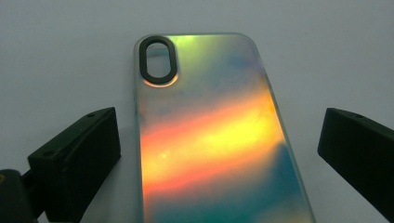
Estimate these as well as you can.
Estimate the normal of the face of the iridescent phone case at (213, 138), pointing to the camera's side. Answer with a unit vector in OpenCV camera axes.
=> [0.13, -0.40, -0.91]
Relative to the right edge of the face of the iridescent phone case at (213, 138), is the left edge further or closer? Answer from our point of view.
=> Closer
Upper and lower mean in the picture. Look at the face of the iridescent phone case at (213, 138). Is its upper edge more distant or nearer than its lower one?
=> More distant
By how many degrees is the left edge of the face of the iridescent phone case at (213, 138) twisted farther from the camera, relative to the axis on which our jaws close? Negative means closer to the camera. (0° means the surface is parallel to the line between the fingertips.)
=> -7
